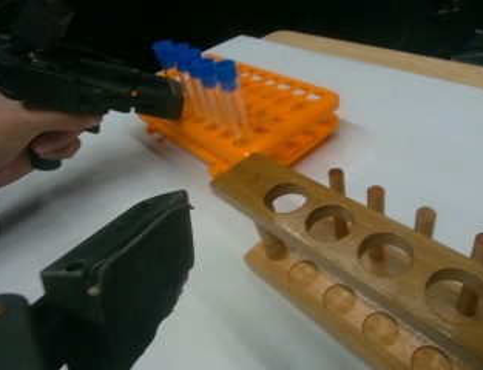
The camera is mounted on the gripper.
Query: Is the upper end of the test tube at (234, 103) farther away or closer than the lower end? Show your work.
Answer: Ends: upper (223, 60); lower (244, 144)
Axis, lower to upper (right, down, forward): [-0.20, -0.68, -0.70]
Result: Closer
